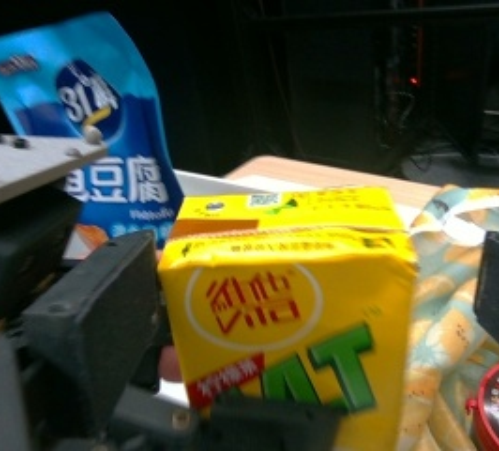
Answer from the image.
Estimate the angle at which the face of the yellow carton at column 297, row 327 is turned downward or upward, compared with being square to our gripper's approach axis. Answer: downward by 7 degrees
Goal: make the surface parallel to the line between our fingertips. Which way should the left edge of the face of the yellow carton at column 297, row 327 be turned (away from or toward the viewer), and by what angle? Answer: turn it toward the viewer by 3 degrees
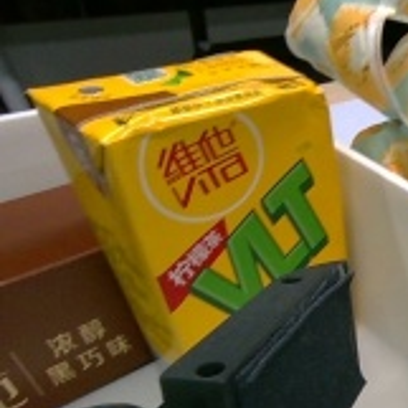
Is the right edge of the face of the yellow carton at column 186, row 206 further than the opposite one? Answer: yes
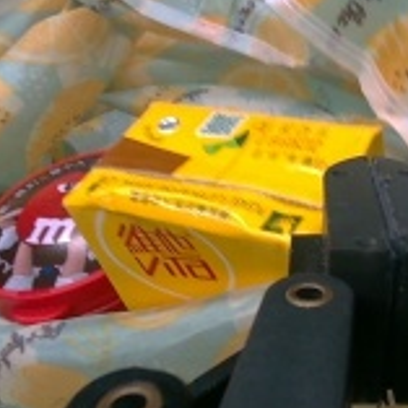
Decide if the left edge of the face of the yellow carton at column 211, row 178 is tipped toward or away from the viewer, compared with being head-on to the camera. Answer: away from the viewer
